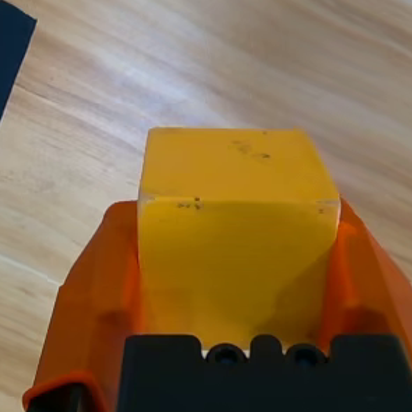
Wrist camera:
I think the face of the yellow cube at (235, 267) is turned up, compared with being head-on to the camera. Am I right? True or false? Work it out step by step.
Normal (right, down, forward): (0.01, 0.45, -0.89)
Result: false

